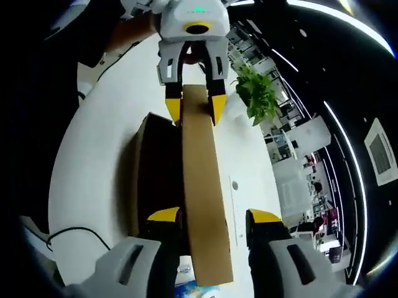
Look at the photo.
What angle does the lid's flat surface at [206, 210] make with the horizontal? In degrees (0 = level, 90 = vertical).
34 deg
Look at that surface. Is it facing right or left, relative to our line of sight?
Right
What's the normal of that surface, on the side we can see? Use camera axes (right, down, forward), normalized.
[0.09, -0.50, -0.86]
